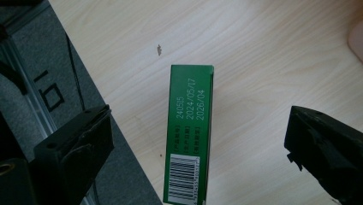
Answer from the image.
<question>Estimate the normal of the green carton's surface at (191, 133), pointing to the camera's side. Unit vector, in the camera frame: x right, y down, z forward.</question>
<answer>[-0.21, -0.03, -0.98]</answer>
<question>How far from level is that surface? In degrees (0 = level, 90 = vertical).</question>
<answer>4 degrees.</answer>
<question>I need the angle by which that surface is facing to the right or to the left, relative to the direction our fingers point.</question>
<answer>13 degrees left.</answer>
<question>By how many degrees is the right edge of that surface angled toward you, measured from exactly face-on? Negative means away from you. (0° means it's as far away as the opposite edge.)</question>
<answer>9</answer>
